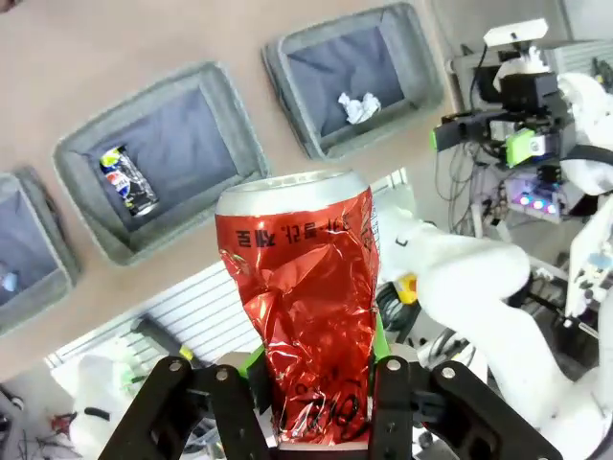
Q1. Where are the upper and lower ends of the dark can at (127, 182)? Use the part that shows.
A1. (108, 150) and (148, 213)

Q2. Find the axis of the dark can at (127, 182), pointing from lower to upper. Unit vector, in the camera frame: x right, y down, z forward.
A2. [-0.41, -0.78, -0.47]

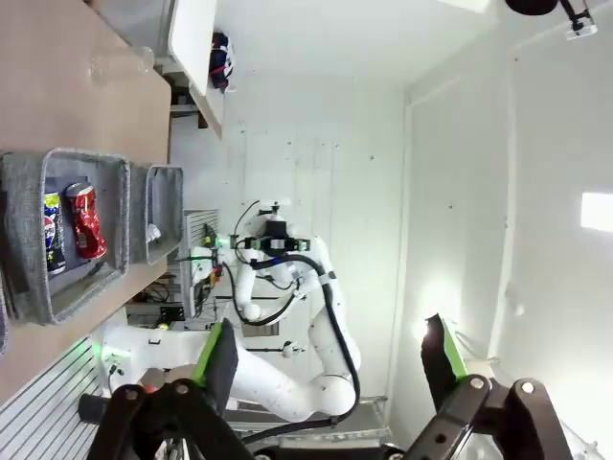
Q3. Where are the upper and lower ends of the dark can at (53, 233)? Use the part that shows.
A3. (52, 193) and (57, 273)

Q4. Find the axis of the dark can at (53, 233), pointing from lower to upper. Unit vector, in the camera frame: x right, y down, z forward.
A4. [0.09, -0.97, -0.21]

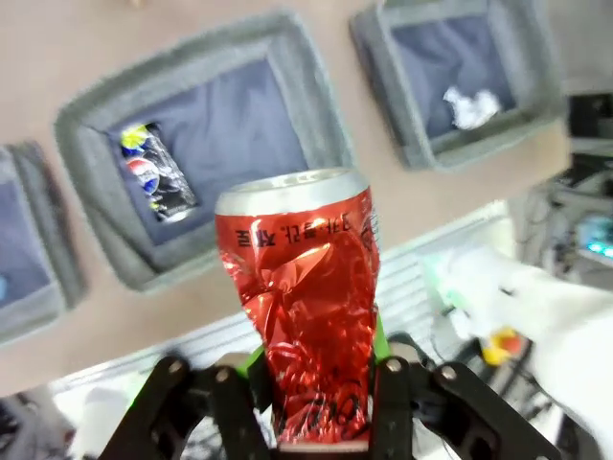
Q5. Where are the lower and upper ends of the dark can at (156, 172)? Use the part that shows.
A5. (183, 218) and (129, 126)

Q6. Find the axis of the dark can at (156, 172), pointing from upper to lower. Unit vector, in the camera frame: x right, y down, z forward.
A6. [0.45, 0.83, 0.34]

